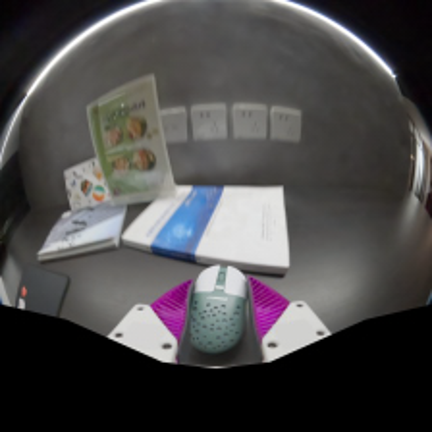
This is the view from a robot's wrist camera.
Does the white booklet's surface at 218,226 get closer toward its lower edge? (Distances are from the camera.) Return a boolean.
True
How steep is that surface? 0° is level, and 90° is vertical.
2 degrees.
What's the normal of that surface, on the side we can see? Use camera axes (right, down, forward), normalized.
x=-0.06, y=-0.80, z=-0.60
